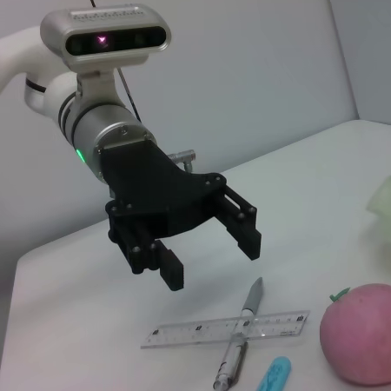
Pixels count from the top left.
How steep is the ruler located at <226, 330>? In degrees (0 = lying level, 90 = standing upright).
5°.
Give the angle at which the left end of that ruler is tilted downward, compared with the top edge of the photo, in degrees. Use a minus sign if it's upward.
6
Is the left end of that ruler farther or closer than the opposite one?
Farther.
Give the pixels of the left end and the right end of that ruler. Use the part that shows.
<140, 339> and <310, 321>
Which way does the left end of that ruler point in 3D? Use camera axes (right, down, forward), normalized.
x=-0.82, y=0.20, z=0.54
